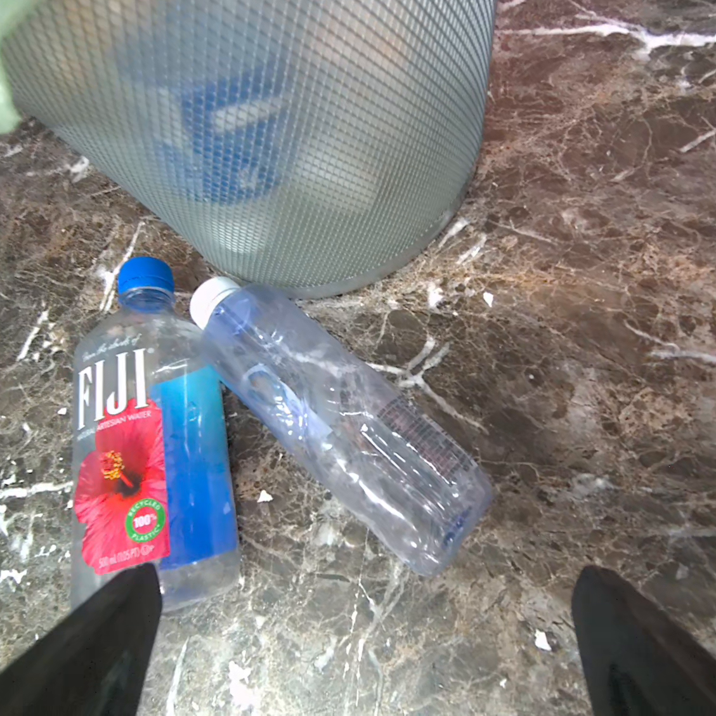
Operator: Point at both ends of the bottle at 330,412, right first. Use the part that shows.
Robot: 463,543 and 201,284
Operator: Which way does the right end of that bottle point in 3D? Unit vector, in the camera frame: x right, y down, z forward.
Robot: x=0.71, y=0.59, z=-0.38
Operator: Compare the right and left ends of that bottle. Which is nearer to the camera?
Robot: the right end
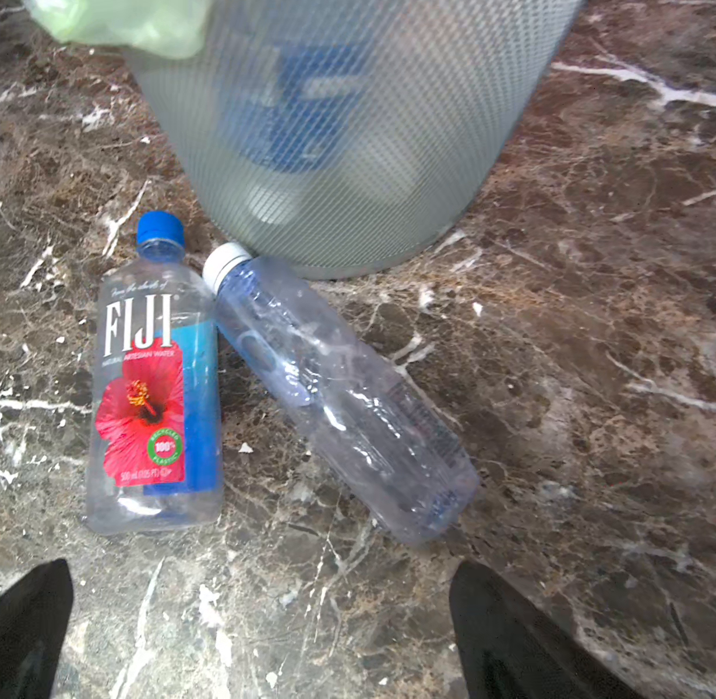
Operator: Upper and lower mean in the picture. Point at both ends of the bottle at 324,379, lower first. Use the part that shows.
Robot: 450,525 and 213,251
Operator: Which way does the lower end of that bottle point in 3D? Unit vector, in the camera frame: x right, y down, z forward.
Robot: x=0.68, y=0.70, z=-0.21
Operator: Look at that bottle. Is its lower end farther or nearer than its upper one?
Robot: nearer
